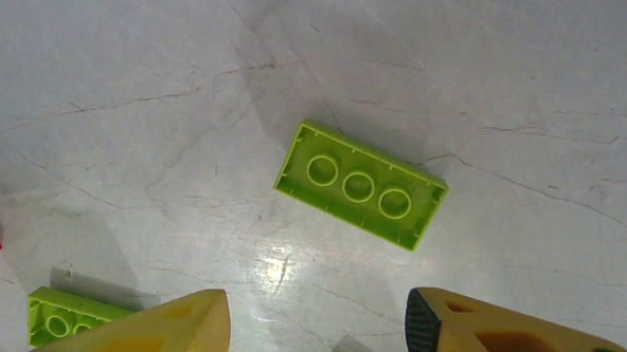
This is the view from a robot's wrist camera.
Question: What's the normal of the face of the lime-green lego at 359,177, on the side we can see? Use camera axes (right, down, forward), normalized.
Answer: (-0.19, 0.29, -0.94)

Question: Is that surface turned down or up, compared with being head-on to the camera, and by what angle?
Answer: 17 deg down

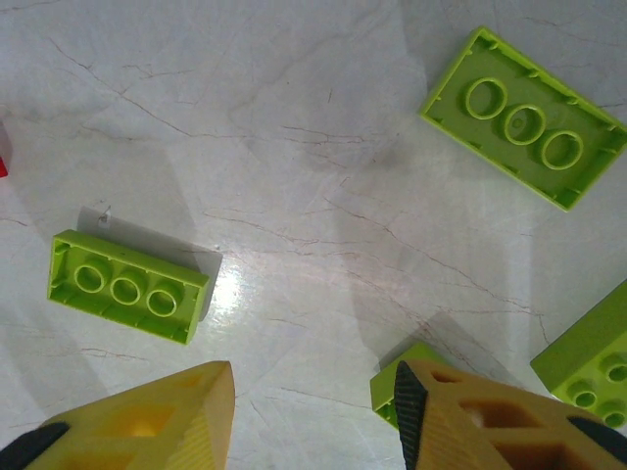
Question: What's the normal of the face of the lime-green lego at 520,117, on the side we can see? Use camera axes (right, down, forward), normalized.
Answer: (-0.09, 0.33, -0.94)

